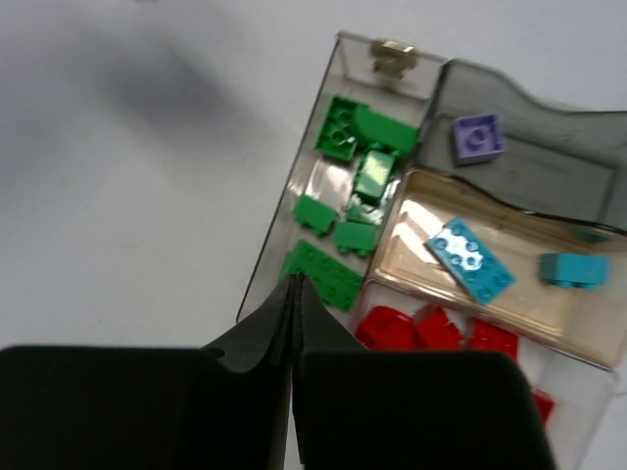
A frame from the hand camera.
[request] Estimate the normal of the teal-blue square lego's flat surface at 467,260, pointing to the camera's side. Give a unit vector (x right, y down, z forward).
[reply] (-0.18, -0.10, -0.98)
